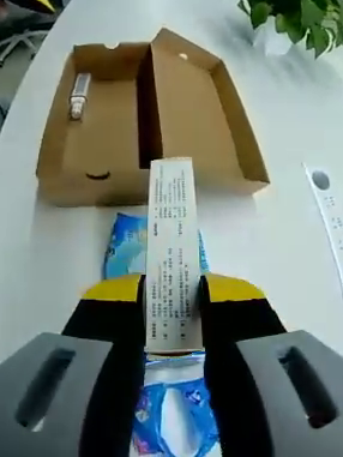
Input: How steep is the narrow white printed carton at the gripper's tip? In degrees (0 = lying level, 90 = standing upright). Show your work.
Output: Ends: upper (174, 157); lower (169, 354)
Axis, lower to upper (right, down, forward): x=0.02, y=-0.87, z=0.49
Up: x=0.10, y=-0.34, z=-0.93
Result: 9°
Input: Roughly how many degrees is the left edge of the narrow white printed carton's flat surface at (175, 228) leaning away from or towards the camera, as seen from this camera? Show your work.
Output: Normal (right, down, forward): x=-0.03, y=-0.45, z=-0.89
Result: away by 1°
